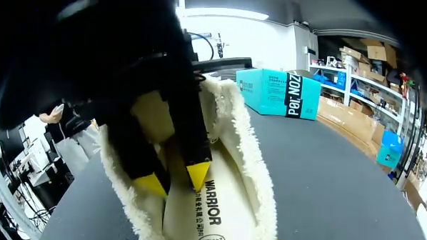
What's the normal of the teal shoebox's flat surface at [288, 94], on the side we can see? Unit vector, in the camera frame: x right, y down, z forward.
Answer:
(0.08, 0.29, -0.96)
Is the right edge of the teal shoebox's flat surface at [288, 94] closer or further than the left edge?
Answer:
Further.
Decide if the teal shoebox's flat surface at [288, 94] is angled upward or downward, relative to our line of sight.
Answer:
Downward.
